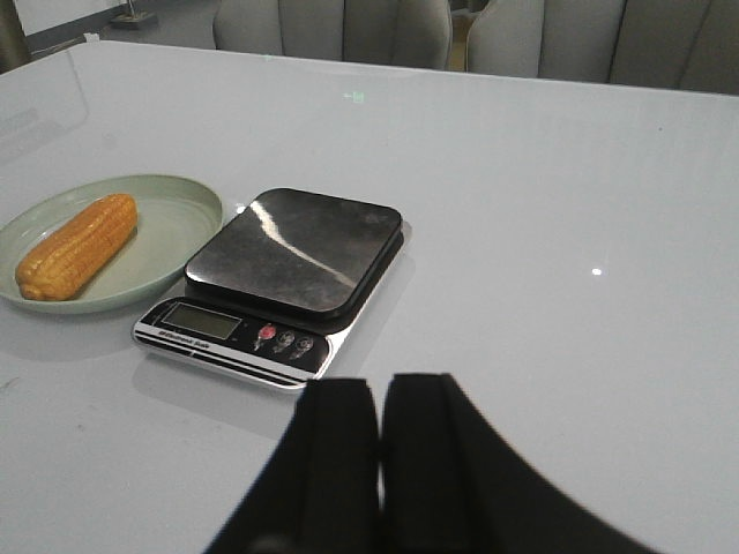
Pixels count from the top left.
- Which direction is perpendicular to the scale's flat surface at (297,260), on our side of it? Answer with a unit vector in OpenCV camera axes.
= (-0.03, -0.78, -0.63)
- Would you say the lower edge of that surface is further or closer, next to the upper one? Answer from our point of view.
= closer
